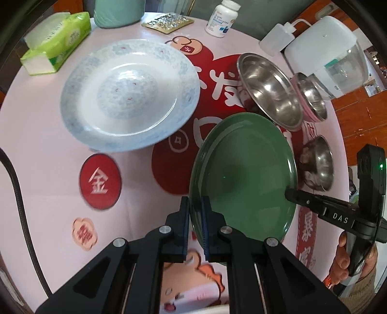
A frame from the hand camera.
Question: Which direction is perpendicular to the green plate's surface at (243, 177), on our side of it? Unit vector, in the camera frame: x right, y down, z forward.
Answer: x=0.35, y=-0.11, z=-0.93

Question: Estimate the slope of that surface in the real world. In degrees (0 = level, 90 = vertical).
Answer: 6 deg

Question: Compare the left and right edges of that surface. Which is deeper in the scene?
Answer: right

